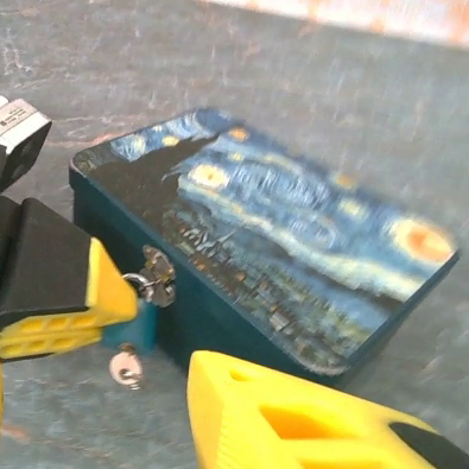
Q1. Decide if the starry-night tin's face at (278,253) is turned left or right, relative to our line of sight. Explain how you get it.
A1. Normal (right, down, forward): (0.17, -0.68, -0.72)
Result: Right.

